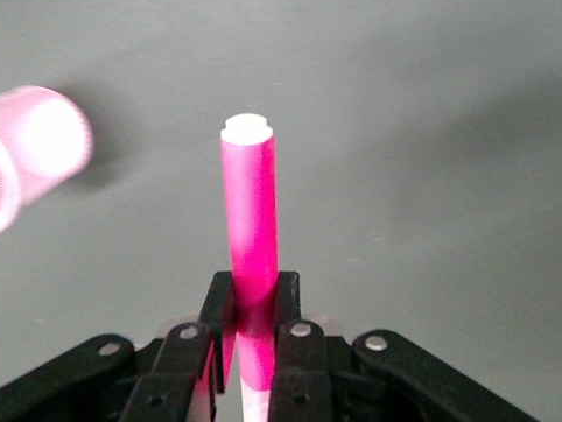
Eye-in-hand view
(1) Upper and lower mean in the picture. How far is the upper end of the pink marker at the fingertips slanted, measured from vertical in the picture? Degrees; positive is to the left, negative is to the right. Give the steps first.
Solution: Ends: upper (x=248, y=114); lower (x=259, y=421)
Result: 2
